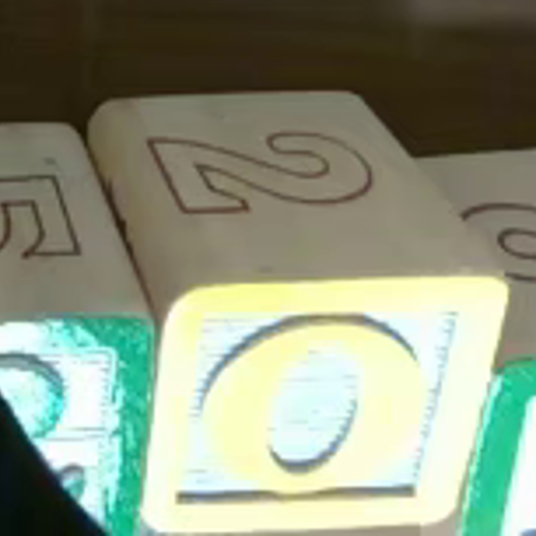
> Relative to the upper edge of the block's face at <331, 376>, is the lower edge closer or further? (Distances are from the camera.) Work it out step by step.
Normal (right, down, forward): (0.33, 0.59, -0.74)
Result: further
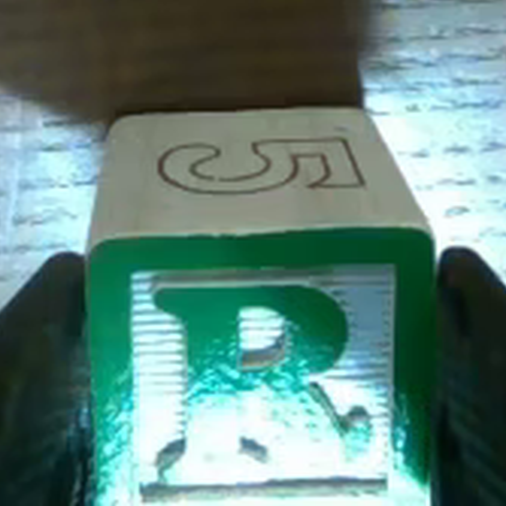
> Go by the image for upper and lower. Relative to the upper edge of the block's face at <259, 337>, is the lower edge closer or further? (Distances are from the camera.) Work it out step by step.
Normal (right, down, forward): (0.04, 0.36, -0.93)
Result: further
